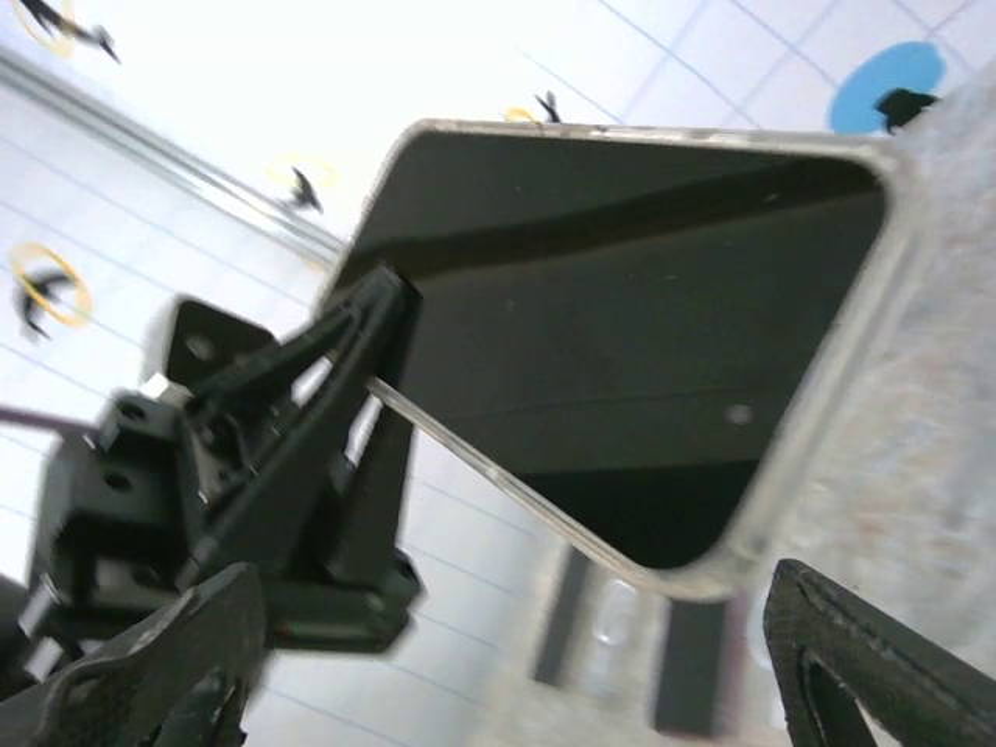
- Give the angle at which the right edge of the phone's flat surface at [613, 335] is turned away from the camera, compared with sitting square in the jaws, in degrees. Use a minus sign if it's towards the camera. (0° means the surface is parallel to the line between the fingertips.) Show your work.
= Normal (right, down, forward): [-0.69, -0.29, -0.66]
Line between the fingertips: [1.00, -0.01, -0.03]
Result: -42
